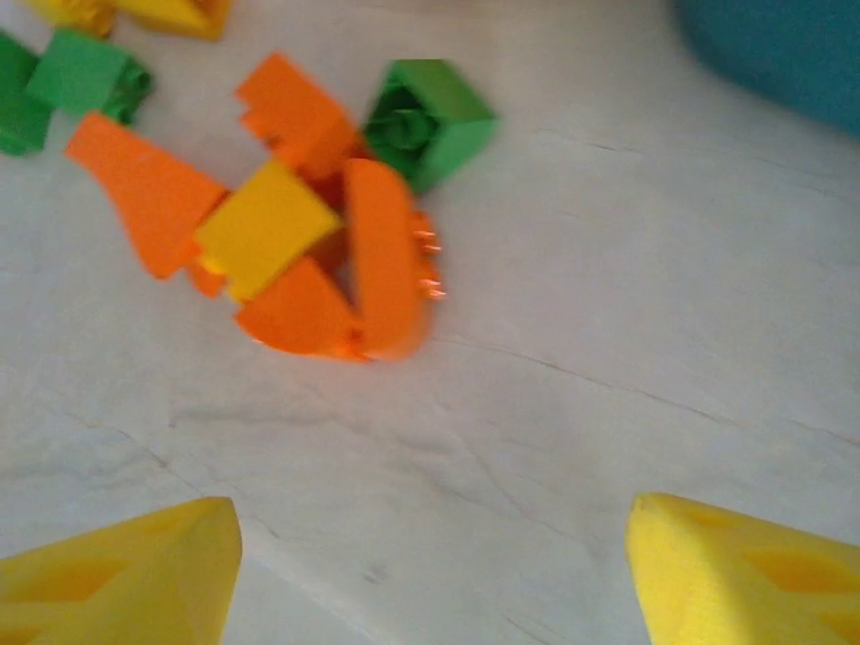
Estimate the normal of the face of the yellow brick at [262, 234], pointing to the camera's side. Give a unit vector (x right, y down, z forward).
(-0.14, -0.15, -0.98)
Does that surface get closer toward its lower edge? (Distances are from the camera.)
Yes
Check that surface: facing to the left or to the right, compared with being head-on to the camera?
Left
